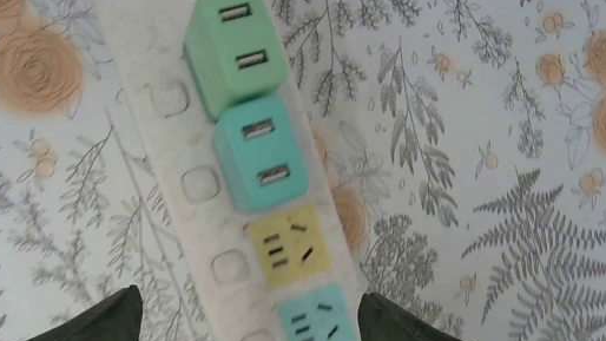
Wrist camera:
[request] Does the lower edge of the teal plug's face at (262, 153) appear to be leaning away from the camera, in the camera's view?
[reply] no
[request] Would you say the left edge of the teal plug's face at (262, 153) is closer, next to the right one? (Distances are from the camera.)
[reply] yes
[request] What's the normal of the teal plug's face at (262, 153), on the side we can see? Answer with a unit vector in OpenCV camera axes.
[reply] x=0.27, y=-0.11, z=-0.96
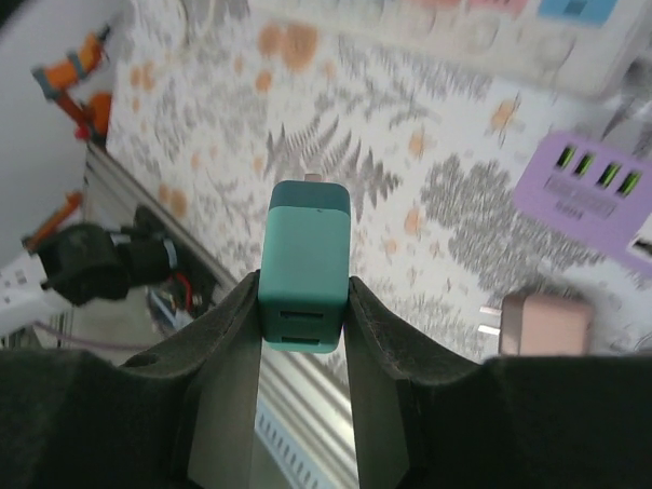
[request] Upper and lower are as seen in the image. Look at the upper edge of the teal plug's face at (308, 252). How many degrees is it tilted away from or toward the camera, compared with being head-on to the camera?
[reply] 24 deg away from the camera
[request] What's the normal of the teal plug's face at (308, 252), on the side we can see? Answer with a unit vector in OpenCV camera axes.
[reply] x=0.11, y=-0.42, z=-0.90
